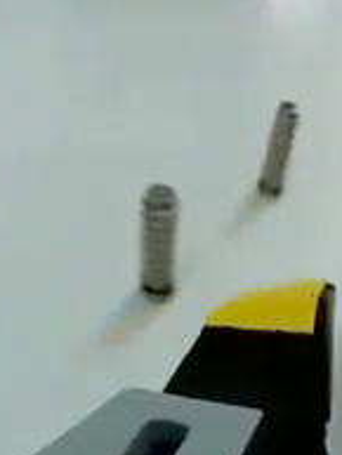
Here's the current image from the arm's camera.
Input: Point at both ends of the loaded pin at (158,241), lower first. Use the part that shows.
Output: (158,297) and (160,184)
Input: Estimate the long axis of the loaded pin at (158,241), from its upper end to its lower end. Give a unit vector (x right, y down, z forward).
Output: [-0.06, 0.71, 0.70]
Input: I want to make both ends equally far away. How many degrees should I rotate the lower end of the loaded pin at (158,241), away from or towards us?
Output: Turn it towards us by 47°
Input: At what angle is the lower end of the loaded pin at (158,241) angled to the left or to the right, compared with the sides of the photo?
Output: Left by 1°
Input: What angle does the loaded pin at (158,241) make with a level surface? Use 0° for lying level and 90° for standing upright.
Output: 88°
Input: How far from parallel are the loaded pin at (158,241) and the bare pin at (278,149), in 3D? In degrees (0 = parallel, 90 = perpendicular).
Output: 1°
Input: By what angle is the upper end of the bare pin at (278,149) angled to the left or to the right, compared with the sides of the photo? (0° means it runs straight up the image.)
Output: Right by 15°
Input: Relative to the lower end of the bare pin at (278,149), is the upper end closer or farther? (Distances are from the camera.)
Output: Closer
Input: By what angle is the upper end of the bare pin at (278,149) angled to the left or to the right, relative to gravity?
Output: Right by 2°
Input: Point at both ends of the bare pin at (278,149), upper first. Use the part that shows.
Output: (291,101) and (266,196)
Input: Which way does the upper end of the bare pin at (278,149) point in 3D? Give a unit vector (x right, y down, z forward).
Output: [0.08, -0.71, -0.70]
